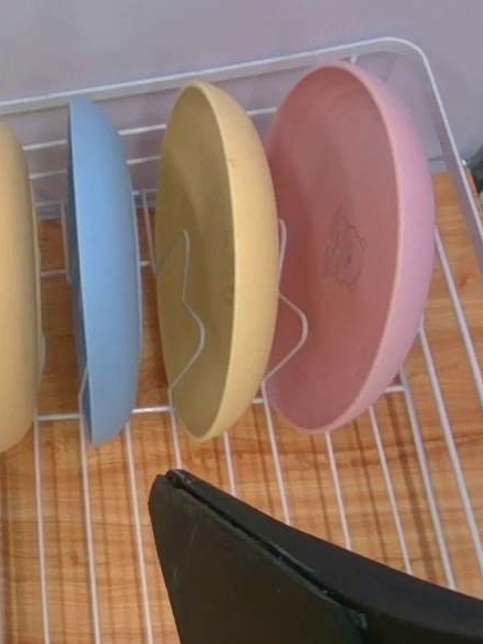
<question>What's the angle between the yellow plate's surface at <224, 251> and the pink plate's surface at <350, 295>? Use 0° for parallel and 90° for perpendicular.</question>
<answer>6°</answer>
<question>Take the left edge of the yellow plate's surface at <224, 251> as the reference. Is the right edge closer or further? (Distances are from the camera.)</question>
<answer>Closer</answer>
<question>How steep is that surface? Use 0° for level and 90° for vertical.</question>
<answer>87°</answer>
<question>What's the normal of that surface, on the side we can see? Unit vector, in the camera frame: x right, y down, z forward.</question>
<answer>[-0.97, 0.03, -0.25]</answer>
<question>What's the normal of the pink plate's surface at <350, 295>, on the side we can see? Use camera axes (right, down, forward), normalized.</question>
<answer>[-0.96, -0.07, -0.25]</answer>
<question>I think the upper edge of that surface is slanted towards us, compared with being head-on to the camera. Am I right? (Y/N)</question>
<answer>N</answer>
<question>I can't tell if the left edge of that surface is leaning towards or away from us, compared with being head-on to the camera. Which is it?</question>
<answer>Away</answer>
